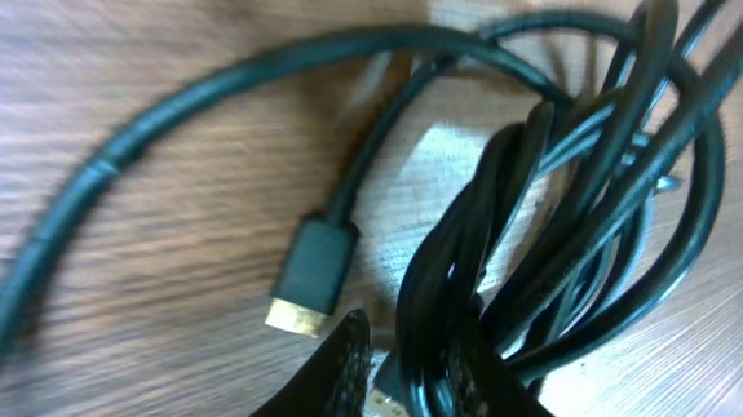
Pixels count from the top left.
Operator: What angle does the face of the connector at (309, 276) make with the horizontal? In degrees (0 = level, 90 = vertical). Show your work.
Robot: Normal (right, down, forward): (0.22, 0.18, -0.96)
Up: (0.49, 0.28, -0.82)
Result: 19°
